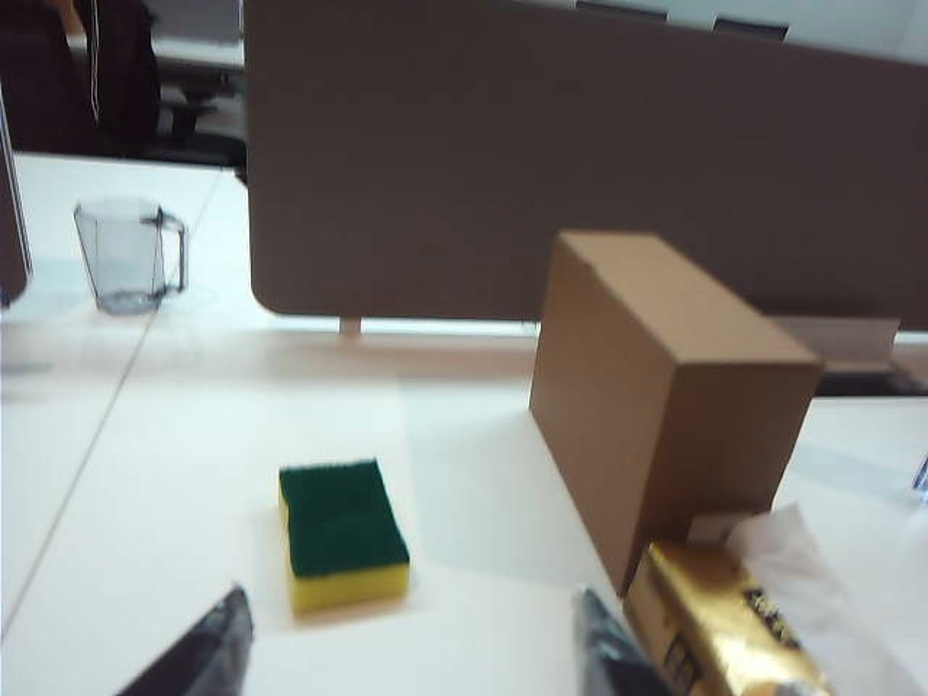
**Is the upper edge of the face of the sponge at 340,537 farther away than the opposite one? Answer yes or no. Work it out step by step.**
Normal (right, down, forward): (0.13, -0.90, -0.42)
Result: yes

